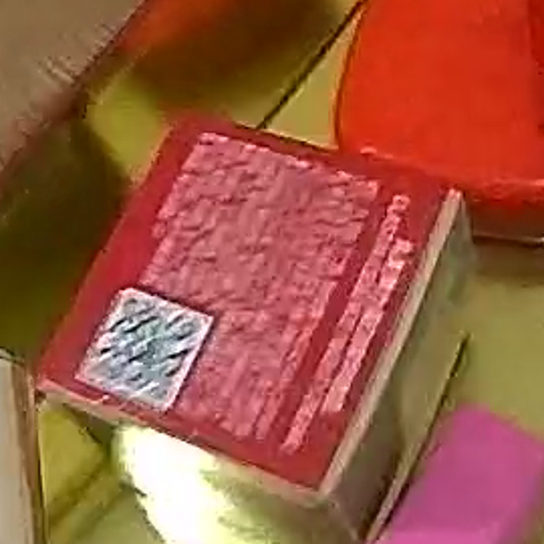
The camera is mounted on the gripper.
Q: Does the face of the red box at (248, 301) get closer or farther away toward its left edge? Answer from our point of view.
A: Farther away.
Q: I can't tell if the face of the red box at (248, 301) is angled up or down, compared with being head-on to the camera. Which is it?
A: Up.
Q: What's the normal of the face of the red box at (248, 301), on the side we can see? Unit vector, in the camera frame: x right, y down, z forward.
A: x=-0.20, y=-0.44, z=-0.87
